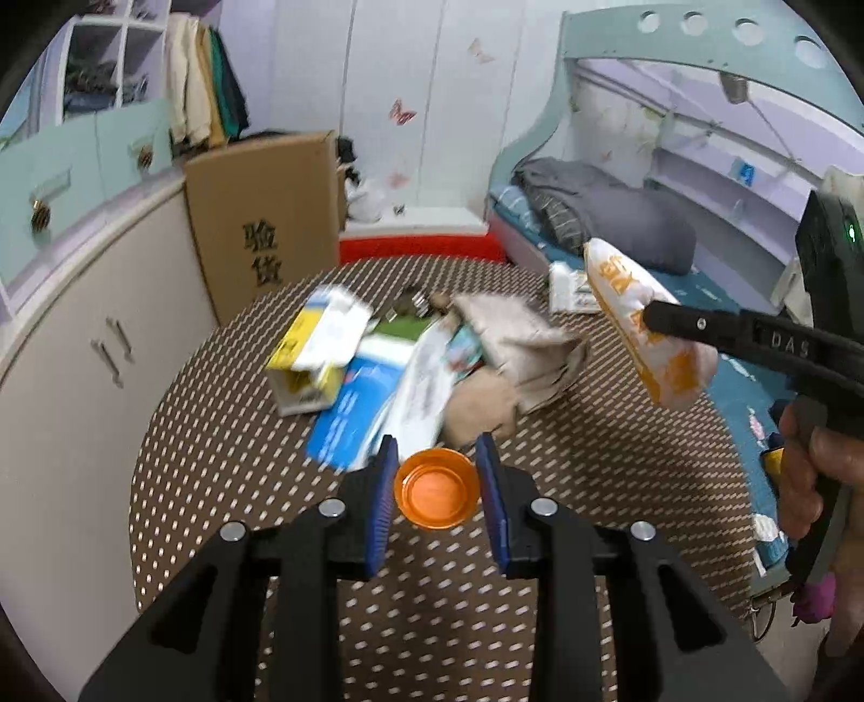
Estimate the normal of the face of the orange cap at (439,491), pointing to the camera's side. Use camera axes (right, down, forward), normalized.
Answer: [0.08, -0.57, -0.82]
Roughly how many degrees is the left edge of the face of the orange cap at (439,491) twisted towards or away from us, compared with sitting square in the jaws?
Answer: 4° towards us
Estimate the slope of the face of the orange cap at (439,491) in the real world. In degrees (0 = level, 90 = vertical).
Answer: 13°
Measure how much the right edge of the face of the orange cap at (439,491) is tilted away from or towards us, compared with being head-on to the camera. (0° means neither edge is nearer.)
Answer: 6° away from us
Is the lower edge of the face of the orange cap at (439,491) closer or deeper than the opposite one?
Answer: closer
